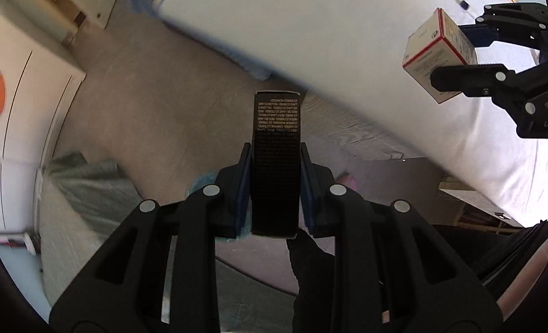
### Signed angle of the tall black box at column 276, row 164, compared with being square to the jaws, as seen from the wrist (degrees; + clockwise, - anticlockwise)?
2

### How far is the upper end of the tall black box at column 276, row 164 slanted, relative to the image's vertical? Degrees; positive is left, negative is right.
-2

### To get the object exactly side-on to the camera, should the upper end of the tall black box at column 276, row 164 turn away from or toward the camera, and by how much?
Turn it away from the camera by 1°.

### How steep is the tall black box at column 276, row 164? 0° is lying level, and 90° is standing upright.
1°.

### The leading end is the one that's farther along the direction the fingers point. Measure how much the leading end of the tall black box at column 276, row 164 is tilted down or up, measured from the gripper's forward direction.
Up by 59°.

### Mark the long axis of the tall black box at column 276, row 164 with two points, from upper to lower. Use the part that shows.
column 279, row 90 and column 273, row 238

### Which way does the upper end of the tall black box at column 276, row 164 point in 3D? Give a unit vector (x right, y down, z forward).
[0.04, -1.00, -0.03]

